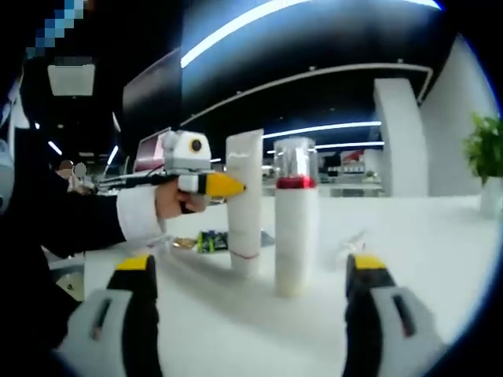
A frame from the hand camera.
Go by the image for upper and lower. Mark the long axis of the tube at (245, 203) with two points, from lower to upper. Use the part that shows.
(243, 276) and (247, 129)
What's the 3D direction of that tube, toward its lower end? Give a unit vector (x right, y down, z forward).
(-0.03, 1.00, 0.08)
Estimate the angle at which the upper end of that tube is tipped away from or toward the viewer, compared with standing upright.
2 degrees toward.
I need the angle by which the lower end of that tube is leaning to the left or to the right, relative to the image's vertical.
2 degrees left.
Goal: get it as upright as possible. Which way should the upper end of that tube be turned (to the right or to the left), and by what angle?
Turn it 4 degrees left.
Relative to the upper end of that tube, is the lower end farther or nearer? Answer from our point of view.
Farther.
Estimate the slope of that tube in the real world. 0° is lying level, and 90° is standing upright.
86 degrees.
